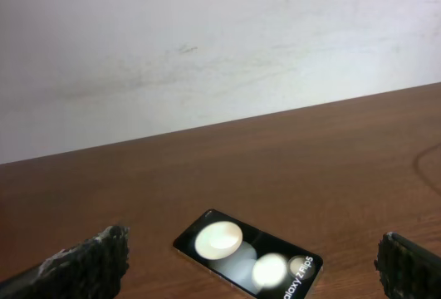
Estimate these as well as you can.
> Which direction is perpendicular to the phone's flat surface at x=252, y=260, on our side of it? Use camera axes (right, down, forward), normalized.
x=-0.24, y=-0.83, z=-0.50
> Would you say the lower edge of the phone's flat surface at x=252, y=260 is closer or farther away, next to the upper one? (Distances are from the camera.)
closer
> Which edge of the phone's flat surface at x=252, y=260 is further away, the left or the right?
left
